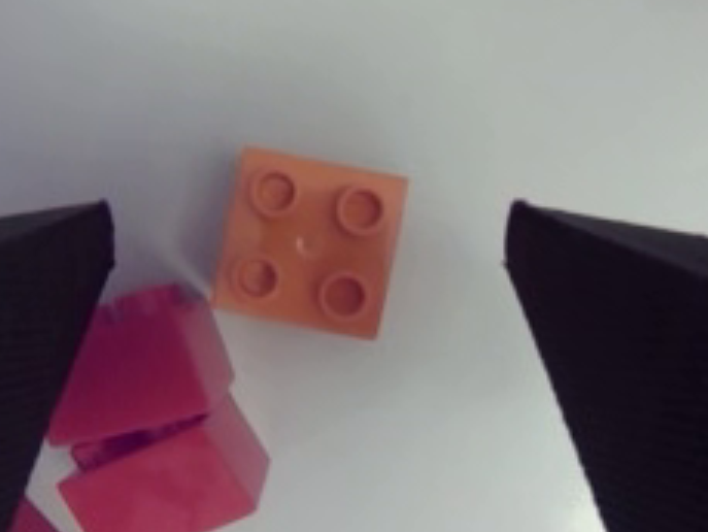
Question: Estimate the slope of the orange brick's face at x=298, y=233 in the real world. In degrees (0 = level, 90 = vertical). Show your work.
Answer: Normal (right, down, forward): x=0.02, y=0.05, z=-1.00
Up: x=0.04, y=0.03, z=-1.00
Result: 2°

